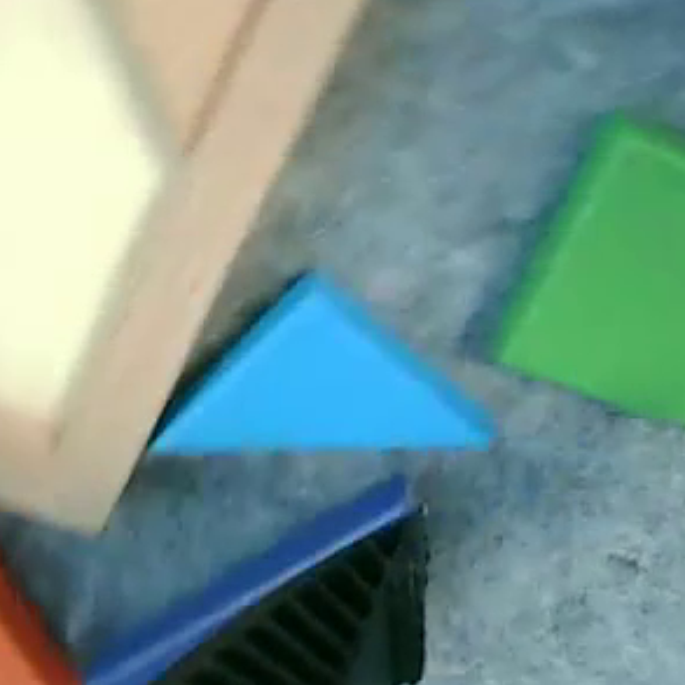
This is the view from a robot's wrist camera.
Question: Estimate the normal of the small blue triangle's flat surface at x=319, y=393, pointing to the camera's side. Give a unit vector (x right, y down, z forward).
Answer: x=-0.06, y=0.52, z=-0.85

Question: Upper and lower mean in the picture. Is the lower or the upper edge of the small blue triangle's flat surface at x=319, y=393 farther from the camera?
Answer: lower

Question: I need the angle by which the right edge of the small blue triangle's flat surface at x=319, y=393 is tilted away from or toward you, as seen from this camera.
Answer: 5 degrees toward

